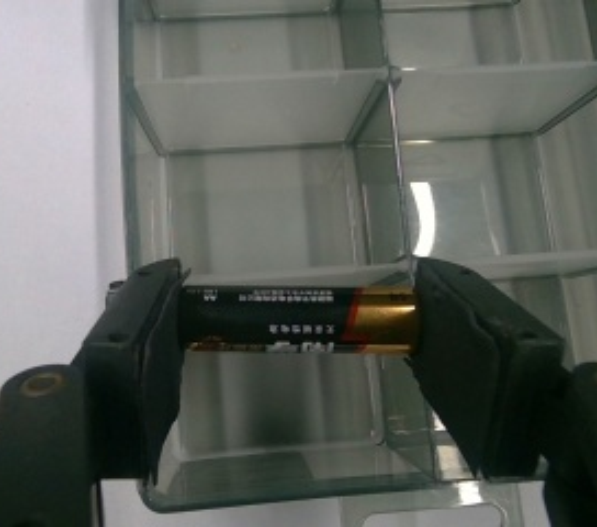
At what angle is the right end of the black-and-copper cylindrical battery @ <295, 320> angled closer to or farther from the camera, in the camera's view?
Farther by 5°
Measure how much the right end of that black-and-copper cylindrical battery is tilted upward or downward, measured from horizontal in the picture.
Down by 1°
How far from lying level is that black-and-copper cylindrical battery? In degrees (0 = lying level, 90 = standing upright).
0°
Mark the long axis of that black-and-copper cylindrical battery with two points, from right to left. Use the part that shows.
<417, 322> and <178, 318>
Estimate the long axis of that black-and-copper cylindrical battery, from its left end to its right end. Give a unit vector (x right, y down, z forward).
[1.00, 0.02, 0.09]
